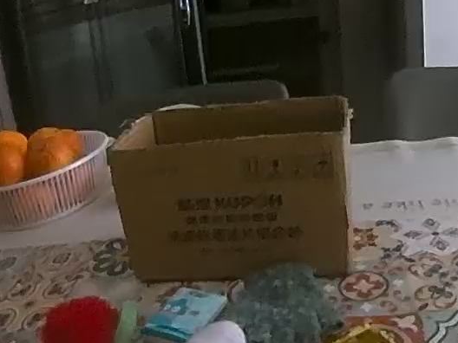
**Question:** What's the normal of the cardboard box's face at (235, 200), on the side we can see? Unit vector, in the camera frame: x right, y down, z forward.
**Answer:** x=-0.19, y=0.38, z=-0.90

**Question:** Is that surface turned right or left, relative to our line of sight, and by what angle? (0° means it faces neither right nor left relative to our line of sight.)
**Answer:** 12 degrees left

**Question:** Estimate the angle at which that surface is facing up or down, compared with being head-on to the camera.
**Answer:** 26 degrees down

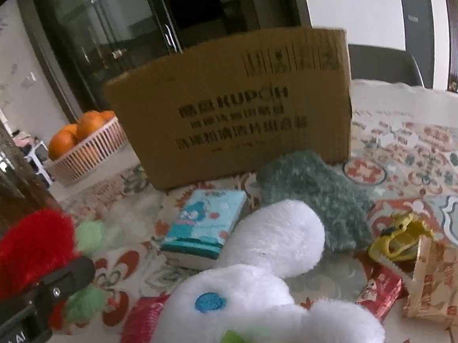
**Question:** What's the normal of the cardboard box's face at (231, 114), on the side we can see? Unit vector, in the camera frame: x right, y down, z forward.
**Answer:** x=-0.06, y=0.57, z=-0.82

